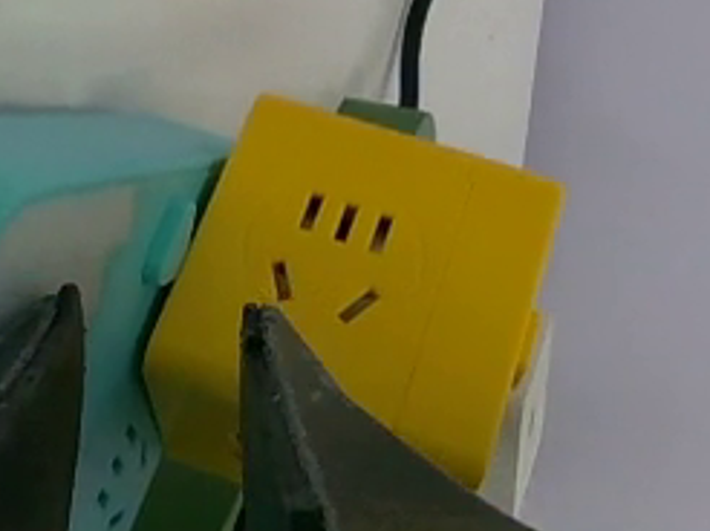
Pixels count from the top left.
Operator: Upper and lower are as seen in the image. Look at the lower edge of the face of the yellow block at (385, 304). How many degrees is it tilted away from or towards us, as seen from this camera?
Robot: 13 degrees towards
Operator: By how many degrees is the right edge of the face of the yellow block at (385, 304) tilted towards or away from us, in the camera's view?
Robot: 6 degrees towards
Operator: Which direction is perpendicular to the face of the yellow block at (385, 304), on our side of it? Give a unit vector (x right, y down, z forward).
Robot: (-0.12, -0.26, -0.96)
